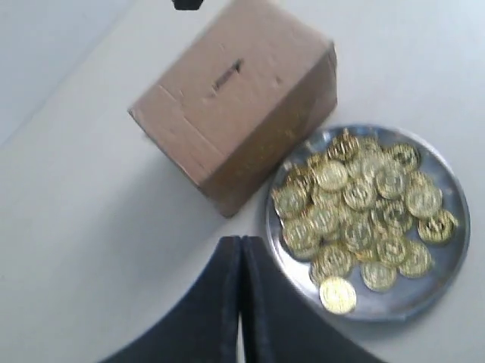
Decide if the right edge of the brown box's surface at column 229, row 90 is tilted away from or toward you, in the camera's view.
toward
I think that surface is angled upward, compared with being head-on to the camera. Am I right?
yes
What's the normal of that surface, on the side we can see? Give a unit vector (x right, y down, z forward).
(-0.29, -0.32, -0.90)
